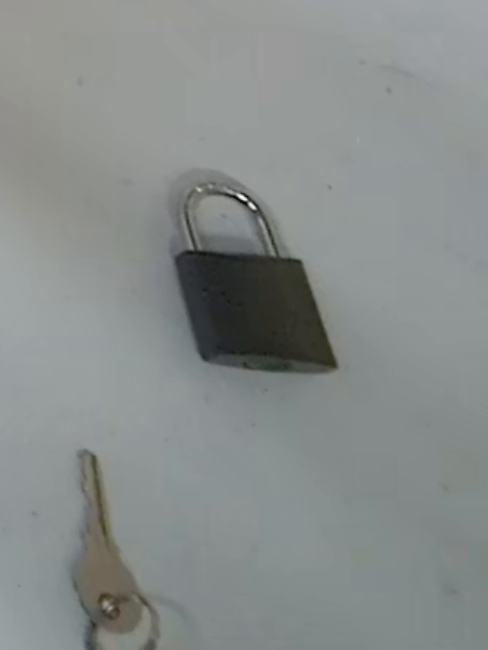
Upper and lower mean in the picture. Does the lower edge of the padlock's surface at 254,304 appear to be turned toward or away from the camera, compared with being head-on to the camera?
Toward.

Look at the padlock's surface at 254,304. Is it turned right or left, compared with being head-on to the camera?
Right.

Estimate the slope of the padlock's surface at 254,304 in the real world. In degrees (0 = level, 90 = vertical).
3 degrees.

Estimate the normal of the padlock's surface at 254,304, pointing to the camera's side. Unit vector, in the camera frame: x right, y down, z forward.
x=0.38, y=-0.32, z=-0.87

